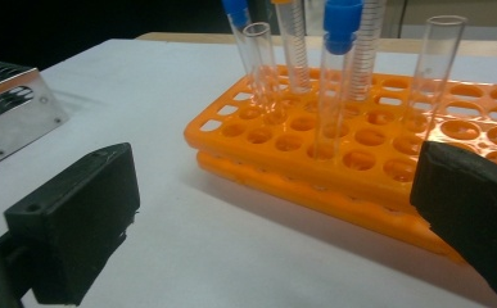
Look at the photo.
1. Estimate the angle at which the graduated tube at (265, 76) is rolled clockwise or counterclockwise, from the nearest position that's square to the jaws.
Counterclockwise by 16°
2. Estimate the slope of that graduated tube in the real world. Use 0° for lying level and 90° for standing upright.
78°
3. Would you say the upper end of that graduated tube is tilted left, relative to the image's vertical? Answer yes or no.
Yes
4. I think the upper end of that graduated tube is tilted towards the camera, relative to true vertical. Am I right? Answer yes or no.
Yes
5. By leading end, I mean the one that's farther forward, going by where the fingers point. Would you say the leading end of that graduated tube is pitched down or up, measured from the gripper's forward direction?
Down
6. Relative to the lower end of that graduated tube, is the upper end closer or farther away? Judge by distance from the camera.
Closer
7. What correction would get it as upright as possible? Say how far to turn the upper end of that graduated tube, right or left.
Turn it right by 3°
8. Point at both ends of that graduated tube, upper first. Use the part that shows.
(253, 23) and (276, 124)
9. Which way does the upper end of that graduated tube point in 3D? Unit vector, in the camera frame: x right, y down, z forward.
x=-0.23, y=-0.60, z=-0.77
